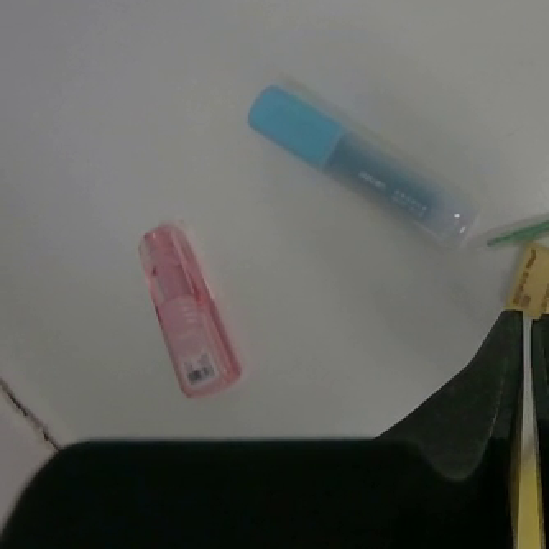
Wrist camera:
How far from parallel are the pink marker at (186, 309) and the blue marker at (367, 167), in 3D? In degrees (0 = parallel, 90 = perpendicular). 34 degrees
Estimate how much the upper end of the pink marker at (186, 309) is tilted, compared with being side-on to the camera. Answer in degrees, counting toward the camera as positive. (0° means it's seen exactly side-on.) -15
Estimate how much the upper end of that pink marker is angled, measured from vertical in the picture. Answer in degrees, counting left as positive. 21
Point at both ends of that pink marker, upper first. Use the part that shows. (154, 226) and (217, 391)
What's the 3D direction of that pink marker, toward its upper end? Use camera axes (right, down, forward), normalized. (-0.35, -0.90, 0.26)
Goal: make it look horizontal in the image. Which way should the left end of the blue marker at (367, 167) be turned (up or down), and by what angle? Turn it down by 31 degrees
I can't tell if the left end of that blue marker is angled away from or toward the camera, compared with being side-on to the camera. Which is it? Away from the camera
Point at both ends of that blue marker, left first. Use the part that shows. (255, 99) and (468, 229)
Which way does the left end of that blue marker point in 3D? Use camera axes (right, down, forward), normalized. (-0.81, -0.53, 0.25)
